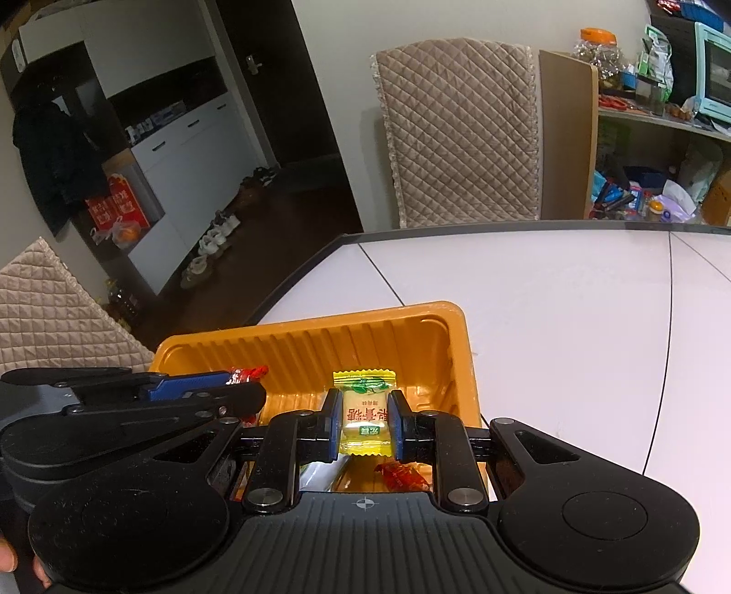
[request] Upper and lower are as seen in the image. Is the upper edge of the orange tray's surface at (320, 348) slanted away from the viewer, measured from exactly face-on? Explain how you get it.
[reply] Normal (right, down, forward): x=-0.12, y=0.50, z=-0.86
Result: no
